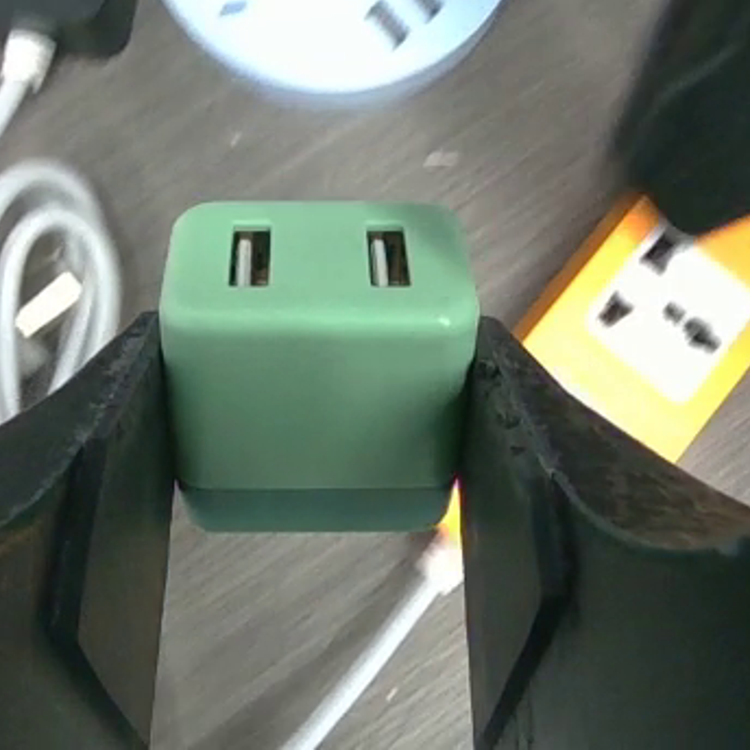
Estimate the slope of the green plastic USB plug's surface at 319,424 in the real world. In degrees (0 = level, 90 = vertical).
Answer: 40°
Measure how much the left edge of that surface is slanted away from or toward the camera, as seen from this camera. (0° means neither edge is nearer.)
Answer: 1° toward
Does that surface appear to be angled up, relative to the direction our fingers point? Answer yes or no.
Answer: yes
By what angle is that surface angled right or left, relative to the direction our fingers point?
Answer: 1° right
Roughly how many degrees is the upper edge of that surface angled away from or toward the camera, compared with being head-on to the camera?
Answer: 43° toward
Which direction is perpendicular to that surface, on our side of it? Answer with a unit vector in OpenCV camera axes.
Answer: (0.05, 0.65, -0.76)
